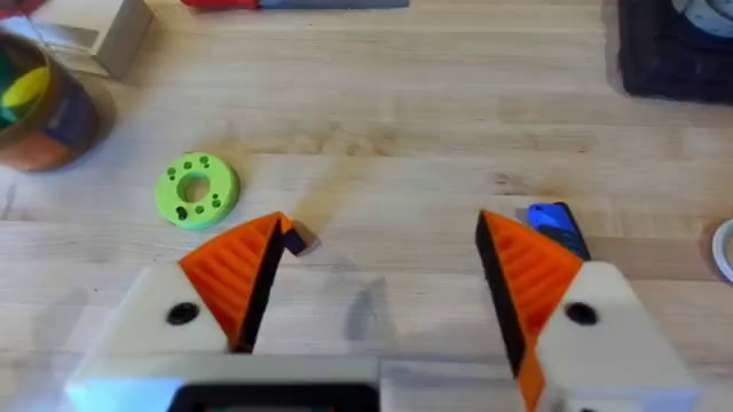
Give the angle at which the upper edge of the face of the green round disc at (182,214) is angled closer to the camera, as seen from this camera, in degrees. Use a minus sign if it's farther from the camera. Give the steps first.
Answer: Normal (right, down, forward): [-0.04, -0.31, -0.95]
Result: -19
